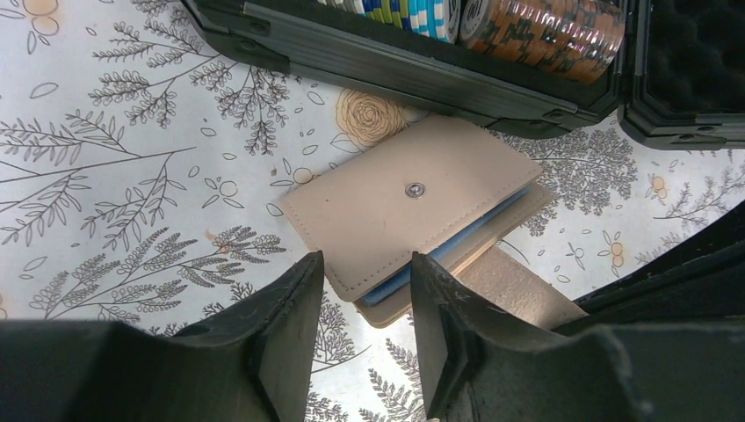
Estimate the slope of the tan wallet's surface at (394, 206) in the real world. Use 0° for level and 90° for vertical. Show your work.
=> Normal (right, down, forward): (-0.13, -0.63, -0.77)
Up: (0.27, -0.06, -0.96)
Result: 42 deg
